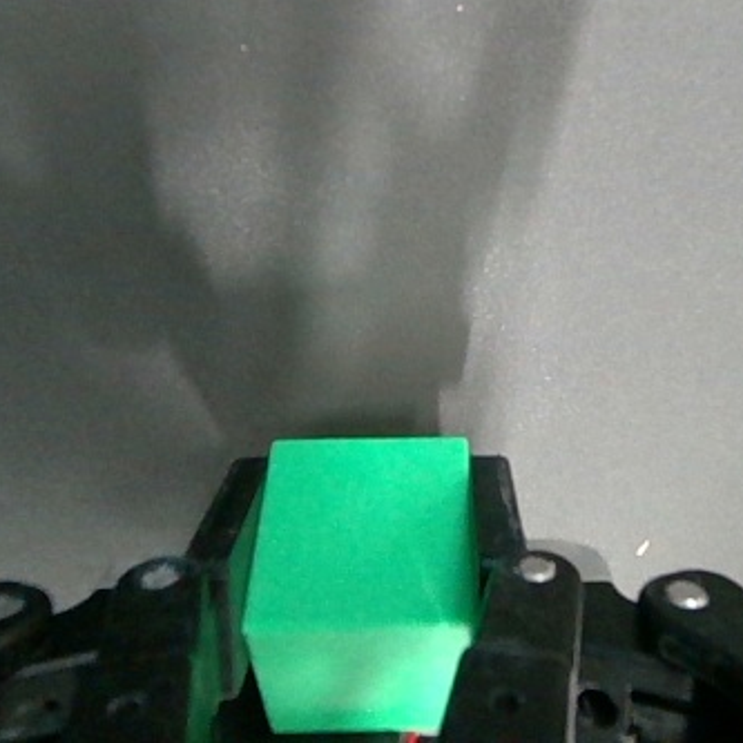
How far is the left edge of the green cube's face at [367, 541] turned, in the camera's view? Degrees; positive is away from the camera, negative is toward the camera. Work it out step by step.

Normal (right, down, forward): (-0.04, -0.72, -0.69)
Result: 3

